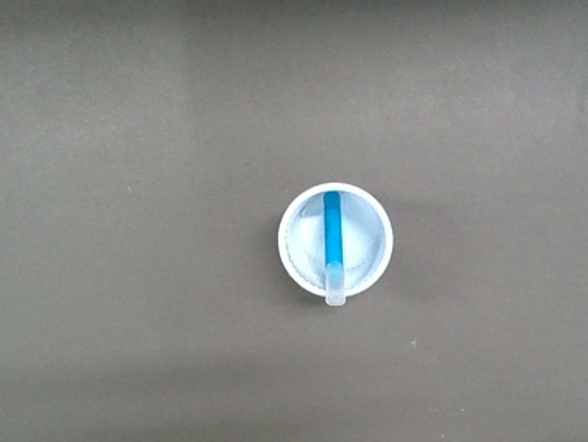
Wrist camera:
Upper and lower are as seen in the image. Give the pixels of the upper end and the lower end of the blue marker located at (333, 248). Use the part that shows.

(331, 191) and (335, 305)

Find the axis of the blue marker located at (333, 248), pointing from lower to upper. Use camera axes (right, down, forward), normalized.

[0.02, -0.73, 0.68]

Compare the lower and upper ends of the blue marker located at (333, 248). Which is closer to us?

lower

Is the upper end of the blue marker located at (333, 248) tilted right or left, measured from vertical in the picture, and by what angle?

2° left

